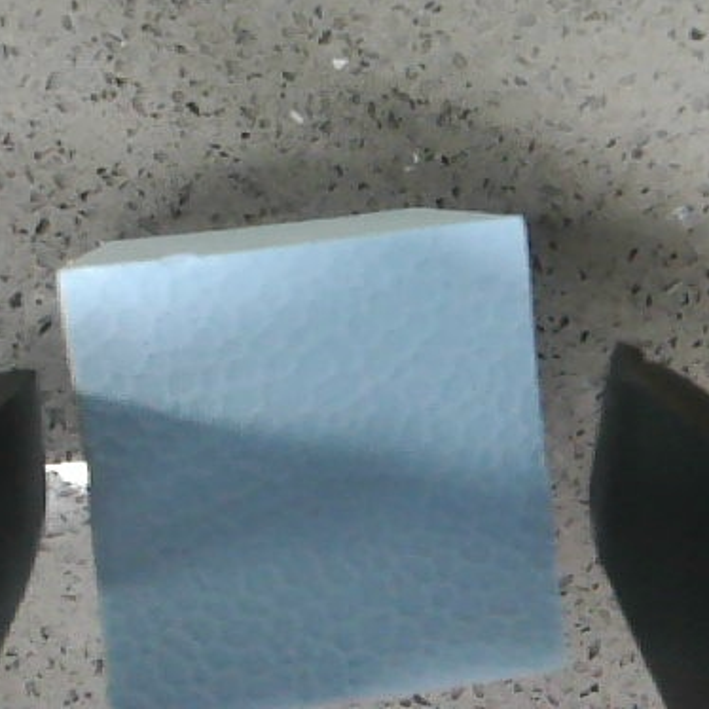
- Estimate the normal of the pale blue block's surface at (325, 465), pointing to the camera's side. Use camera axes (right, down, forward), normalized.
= x=0.16, y=0.15, z=-0.98
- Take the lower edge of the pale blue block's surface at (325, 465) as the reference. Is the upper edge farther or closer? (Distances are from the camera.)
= closer
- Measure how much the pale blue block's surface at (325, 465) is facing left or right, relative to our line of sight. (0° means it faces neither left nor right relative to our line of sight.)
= 7 degrees right
